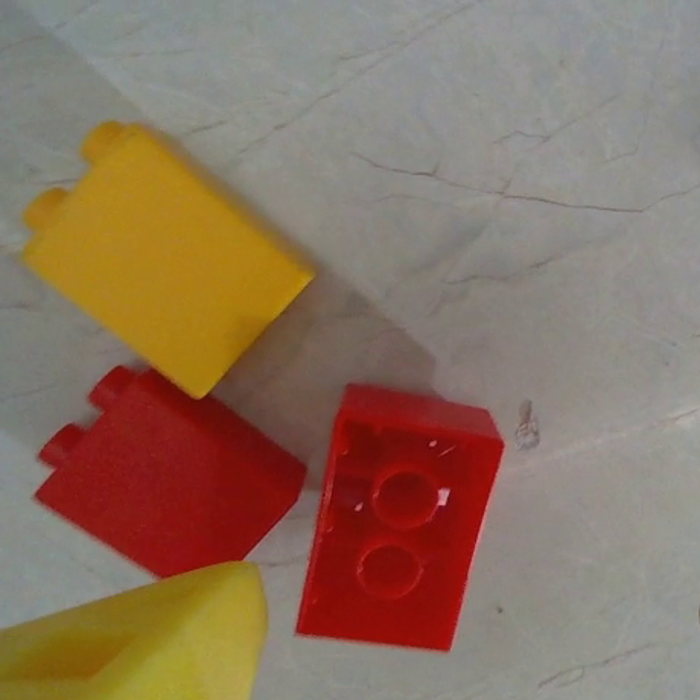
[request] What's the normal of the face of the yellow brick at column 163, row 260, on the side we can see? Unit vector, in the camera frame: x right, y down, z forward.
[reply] x=-0.06, y=0.23, z=-0.97
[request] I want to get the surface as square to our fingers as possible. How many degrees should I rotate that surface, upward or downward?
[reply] Turn it 11 deg down
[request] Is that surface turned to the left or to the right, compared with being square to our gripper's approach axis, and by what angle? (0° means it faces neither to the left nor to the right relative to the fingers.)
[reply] 8 deg right
